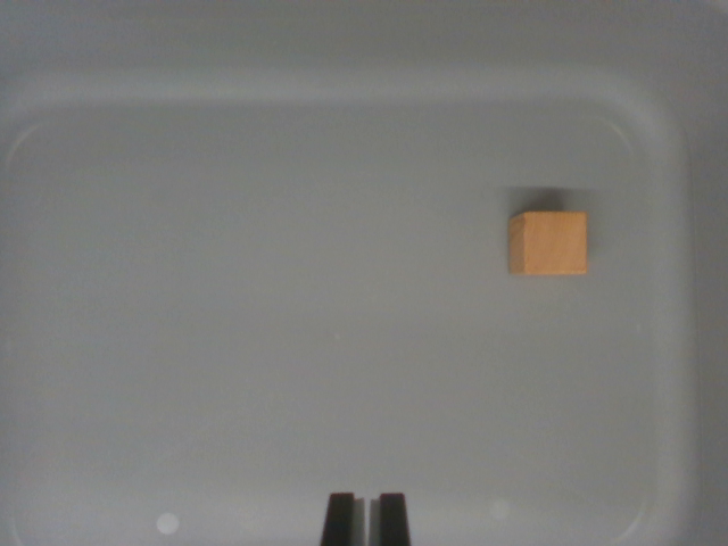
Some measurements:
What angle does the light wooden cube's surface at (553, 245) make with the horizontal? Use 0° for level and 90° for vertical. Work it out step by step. Normal (right, down, forward): [0.04, -0.01, -1.00]
Up: [0.04, -0.03, -1.00]
Result: 1 degree.
